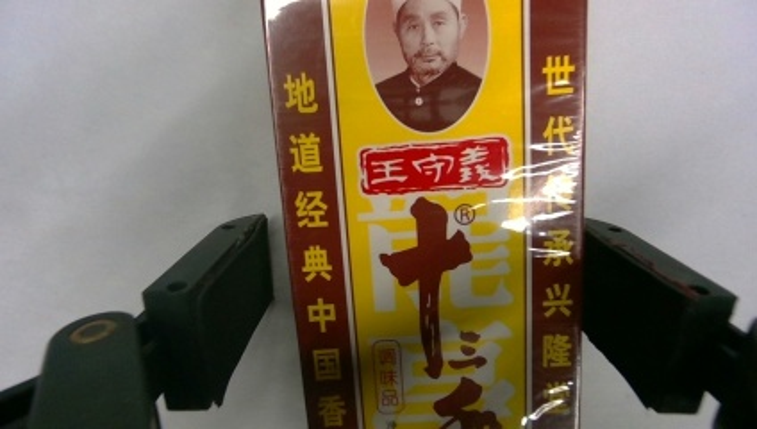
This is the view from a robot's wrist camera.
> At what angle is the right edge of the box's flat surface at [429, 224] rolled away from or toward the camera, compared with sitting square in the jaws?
2 degrees toward
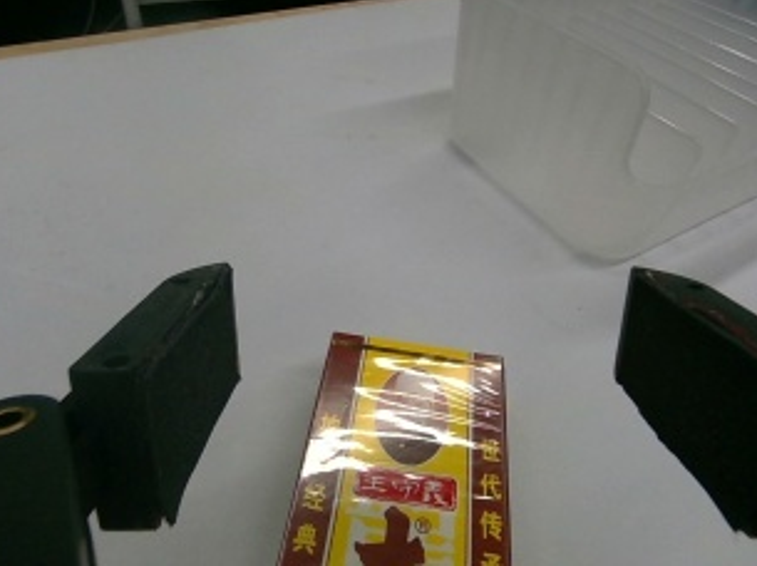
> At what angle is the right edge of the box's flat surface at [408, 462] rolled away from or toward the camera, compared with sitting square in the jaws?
4 degrees away
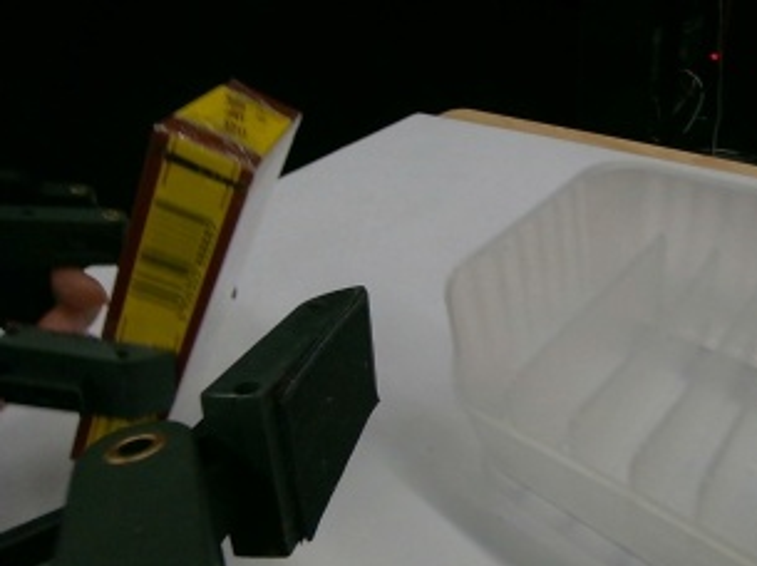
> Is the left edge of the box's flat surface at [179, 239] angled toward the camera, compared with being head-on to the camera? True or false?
False
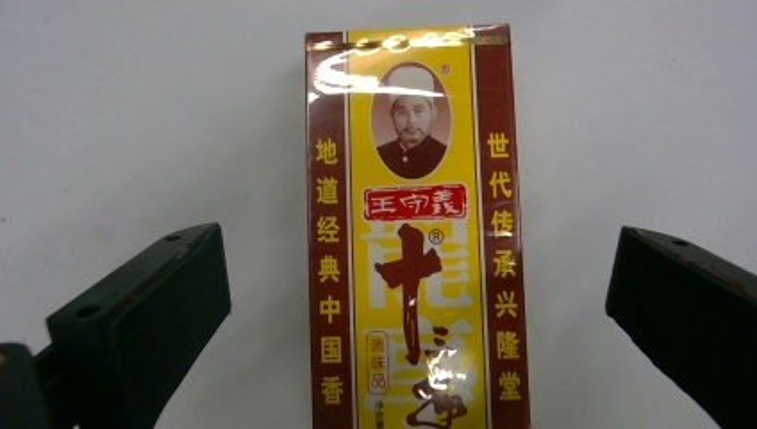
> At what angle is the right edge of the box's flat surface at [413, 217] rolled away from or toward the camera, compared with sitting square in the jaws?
2 degrees toward
